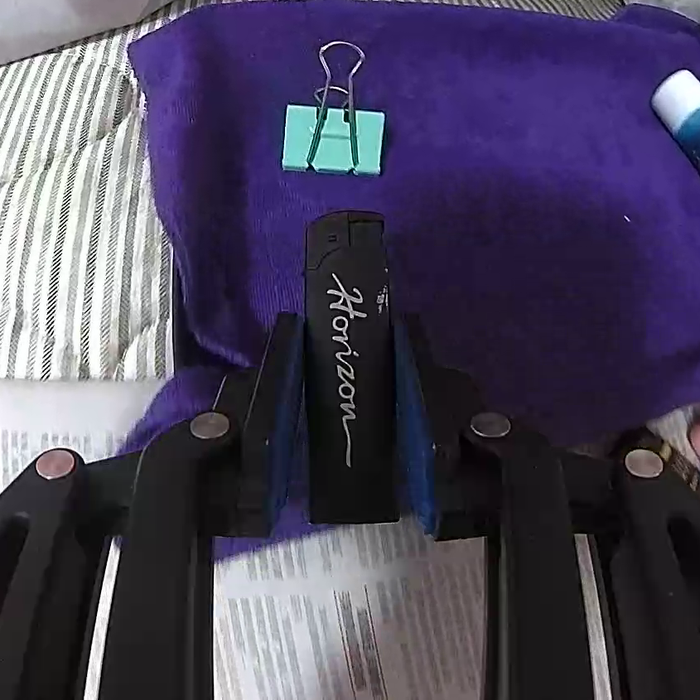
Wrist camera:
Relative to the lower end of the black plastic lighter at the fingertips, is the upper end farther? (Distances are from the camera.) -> Yes.
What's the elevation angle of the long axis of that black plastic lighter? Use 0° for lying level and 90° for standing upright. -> 3 deg.
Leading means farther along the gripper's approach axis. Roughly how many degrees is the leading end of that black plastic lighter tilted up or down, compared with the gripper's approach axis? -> 44 deg up.
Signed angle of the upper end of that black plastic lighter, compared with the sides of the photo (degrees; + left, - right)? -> 1
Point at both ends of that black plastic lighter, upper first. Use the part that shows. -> 343,211 and 351,523
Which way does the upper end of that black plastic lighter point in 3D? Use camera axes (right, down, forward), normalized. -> [-0.03, -0.97, 0.24]
